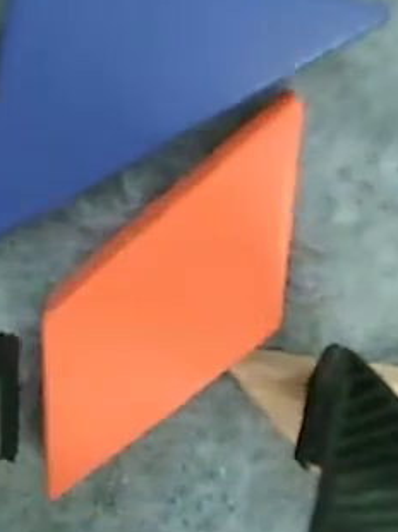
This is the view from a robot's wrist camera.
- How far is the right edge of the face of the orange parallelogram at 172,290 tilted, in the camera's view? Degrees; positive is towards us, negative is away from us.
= -7
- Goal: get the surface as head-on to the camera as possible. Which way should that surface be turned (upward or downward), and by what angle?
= Turn it 28° up.
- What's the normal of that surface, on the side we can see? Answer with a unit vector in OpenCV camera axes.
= x=0.14, y=0.44, z=-0.89
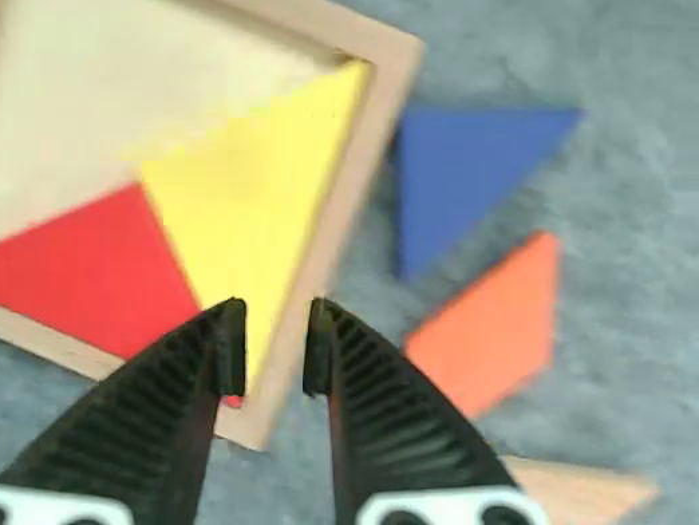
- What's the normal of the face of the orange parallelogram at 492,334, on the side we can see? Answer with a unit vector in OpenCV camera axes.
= x=0.04, y=0.18, z=-0.98
